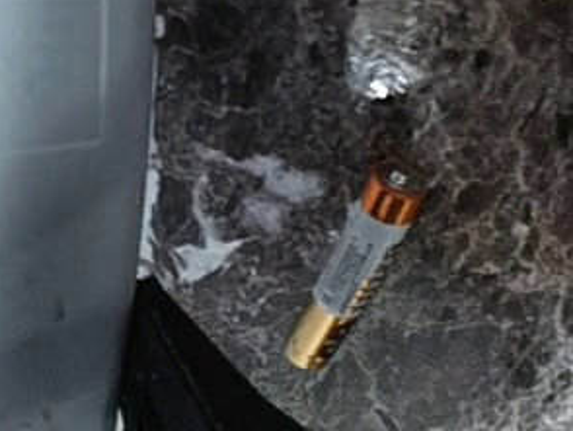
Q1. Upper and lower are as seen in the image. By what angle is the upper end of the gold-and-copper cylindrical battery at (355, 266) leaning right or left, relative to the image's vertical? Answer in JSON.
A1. {"direction": "right", "degrees": 28}

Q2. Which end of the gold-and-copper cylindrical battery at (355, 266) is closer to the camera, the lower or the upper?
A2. Upper.

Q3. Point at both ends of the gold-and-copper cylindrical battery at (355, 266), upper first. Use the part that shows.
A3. (405, 162) and (297, 366)

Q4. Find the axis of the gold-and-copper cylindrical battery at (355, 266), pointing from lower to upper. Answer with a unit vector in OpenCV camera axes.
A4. [0.30, -0.75, -0.58]

